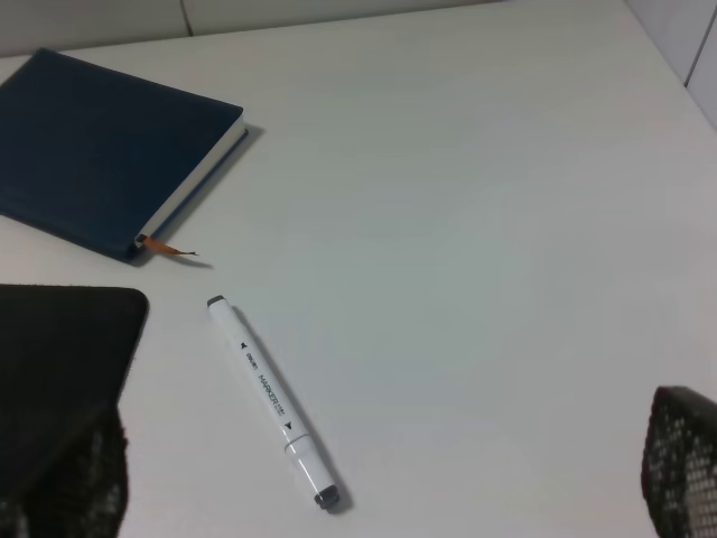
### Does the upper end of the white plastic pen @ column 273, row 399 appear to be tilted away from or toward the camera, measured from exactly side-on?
Away

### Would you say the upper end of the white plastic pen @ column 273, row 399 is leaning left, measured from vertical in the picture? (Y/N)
Y

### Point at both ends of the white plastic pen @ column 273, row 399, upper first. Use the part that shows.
column 215, row 296 and column 333, row 505

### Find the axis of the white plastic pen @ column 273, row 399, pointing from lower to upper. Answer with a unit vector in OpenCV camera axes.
(-0.51, -0.67, 0.54)

